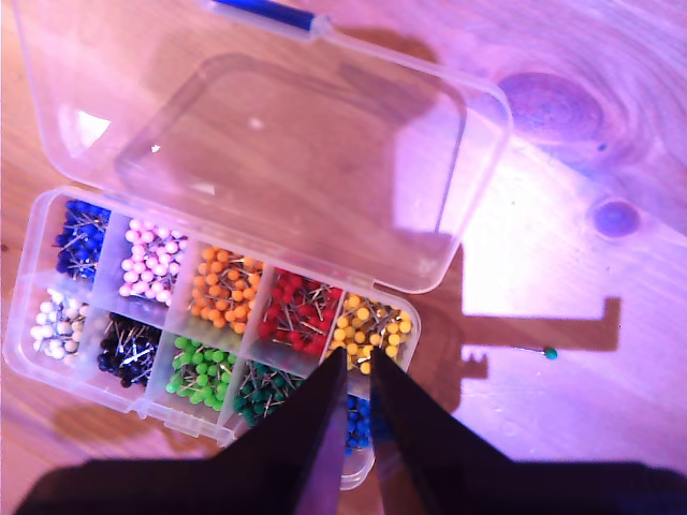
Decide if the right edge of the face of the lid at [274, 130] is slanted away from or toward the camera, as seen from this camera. toward the camera
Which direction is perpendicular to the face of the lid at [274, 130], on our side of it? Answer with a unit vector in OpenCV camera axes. x=-0.11, y=0.15, z=-0.98
